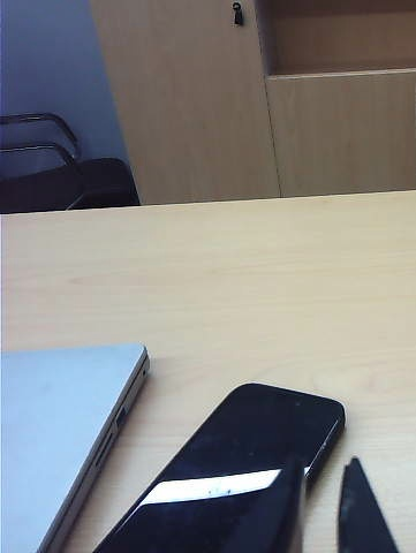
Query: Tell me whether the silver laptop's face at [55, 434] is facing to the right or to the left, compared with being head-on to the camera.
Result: To the left
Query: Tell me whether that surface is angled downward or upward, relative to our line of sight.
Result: Upward
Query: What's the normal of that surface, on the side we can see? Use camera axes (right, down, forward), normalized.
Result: (-0.18, -0.88, -0.43)
